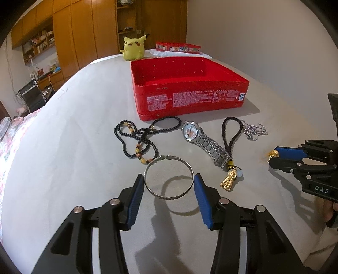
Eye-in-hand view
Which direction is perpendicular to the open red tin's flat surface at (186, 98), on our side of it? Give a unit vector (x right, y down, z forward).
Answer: x=0.29, y=0.67, z=-0.69
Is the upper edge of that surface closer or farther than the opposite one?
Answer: Closer
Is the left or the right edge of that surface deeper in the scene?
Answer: The right edge
